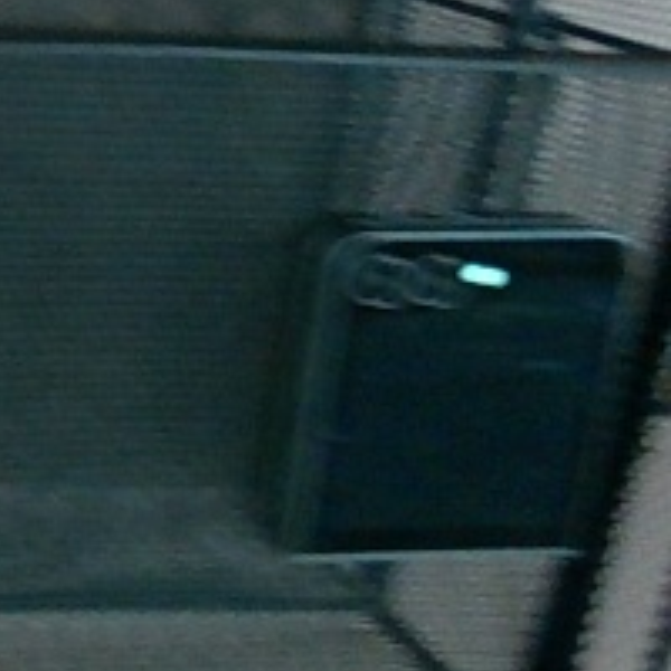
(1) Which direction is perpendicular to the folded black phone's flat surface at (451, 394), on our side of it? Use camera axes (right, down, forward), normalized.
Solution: x=0.50, y=0.37, z=-0.78
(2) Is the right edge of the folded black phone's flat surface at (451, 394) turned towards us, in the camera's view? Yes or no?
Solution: no
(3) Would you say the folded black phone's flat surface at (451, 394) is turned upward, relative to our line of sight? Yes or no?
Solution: no
